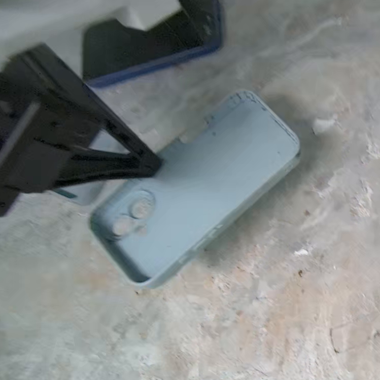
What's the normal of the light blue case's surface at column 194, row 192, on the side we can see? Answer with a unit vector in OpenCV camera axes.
[-0.53, -0.43, -0.73]
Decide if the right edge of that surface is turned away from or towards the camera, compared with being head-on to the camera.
towards
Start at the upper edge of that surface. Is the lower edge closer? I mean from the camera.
yes
